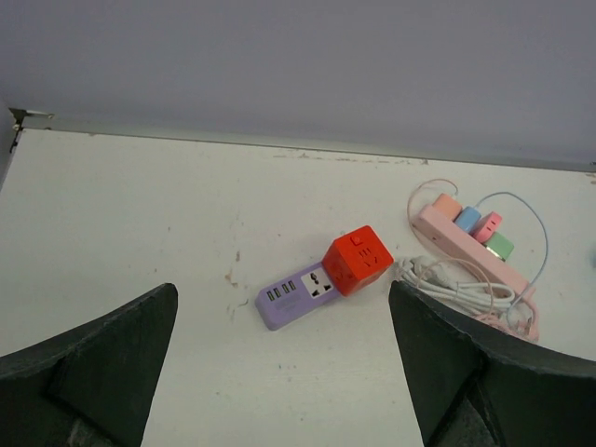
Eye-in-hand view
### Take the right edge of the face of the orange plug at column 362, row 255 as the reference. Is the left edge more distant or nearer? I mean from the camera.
nearer

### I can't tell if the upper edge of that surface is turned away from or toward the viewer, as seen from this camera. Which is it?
away

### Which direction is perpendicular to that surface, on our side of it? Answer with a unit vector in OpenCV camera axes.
(0.20, -0.49, -0.85)

